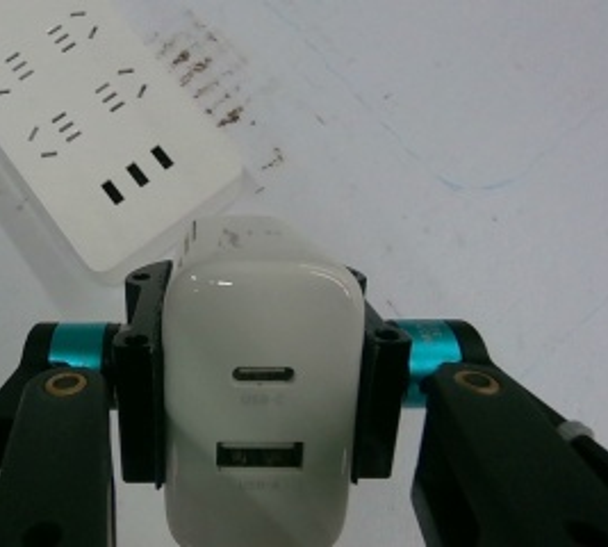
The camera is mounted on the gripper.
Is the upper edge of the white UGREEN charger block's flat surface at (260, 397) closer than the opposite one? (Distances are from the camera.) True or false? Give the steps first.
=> Normal (right, down, forward): (0.21, 0.23, -0.95)
Result: true
